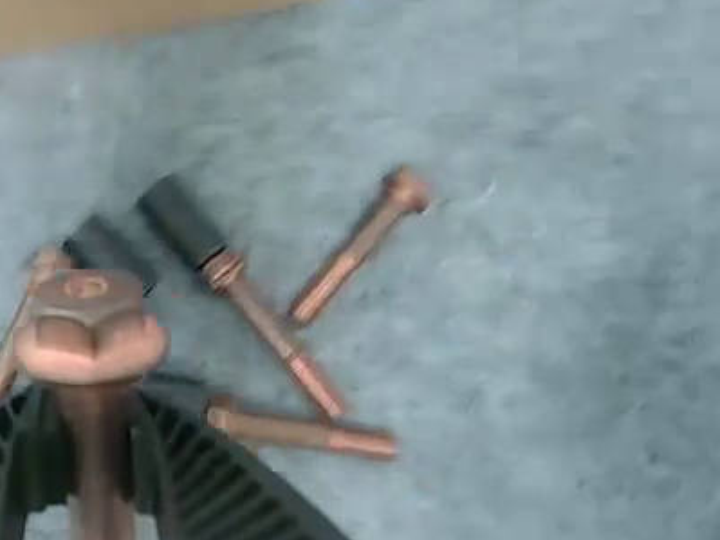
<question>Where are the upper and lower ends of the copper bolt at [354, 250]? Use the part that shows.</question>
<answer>[419, 176] and [292, 320]</answer>
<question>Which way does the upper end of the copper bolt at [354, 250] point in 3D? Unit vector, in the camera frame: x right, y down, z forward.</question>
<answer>[0.60, -0.72, 0.35]</answer>
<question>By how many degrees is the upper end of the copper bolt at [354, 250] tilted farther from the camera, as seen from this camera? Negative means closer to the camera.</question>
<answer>22</answer>
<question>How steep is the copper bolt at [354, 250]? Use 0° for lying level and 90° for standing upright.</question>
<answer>4 deg.</answer>
